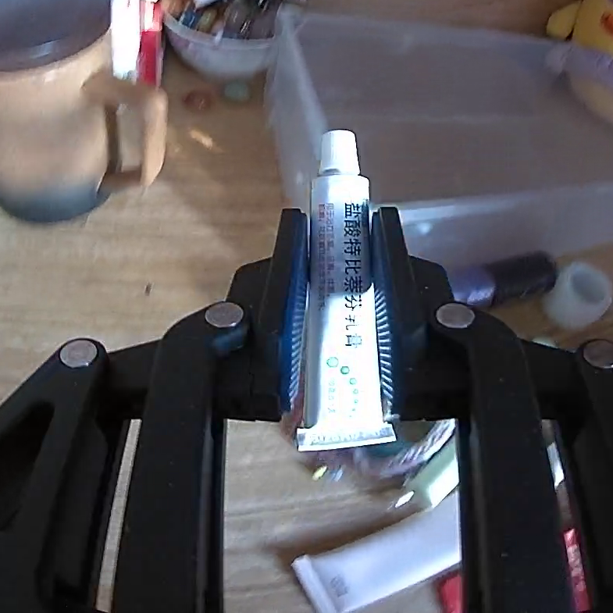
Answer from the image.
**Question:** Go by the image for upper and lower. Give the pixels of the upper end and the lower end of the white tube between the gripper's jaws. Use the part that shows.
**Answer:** (339, 129) and (344, 452)

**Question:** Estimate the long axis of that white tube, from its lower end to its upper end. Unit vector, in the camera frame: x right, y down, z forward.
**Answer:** (0.02, -0.98, 0.21)

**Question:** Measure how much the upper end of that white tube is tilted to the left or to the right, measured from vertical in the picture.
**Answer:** 1° to the left

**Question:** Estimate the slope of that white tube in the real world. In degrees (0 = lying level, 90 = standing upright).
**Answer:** 16°

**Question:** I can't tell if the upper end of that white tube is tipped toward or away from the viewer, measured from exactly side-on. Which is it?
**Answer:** away from the viewer

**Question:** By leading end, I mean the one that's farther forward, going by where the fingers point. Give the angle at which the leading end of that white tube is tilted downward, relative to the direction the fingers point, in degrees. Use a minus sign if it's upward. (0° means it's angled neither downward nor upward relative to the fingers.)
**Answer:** -39

